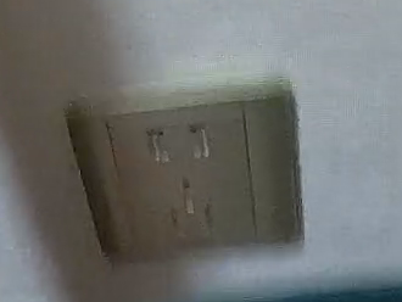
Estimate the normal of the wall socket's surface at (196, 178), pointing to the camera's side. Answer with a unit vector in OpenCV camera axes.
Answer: x=-0.06, y=0.59, z=-0.81
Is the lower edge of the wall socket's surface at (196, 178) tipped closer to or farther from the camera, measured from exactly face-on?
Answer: Farther.
